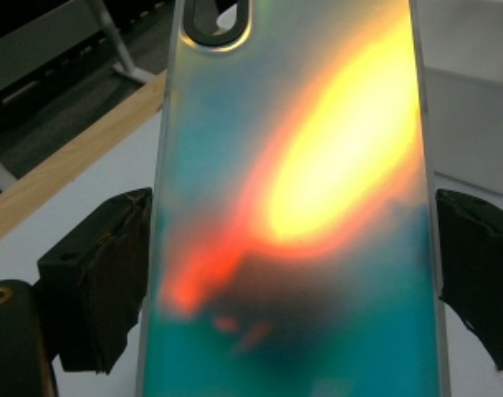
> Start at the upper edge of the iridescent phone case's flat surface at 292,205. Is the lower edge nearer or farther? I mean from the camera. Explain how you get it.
Normal (right, down, forward): (-0.02, -0.22, -0.98)
Result: nearer
